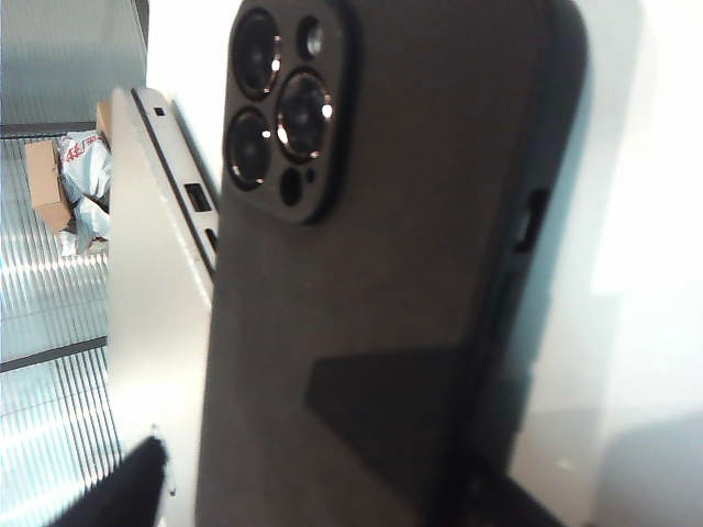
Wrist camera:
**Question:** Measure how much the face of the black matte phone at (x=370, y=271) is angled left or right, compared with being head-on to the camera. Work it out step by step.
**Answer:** Normal (right, down, forward): x=-0.72, y=0.13, z=-0.68
Result: Left by 44°.

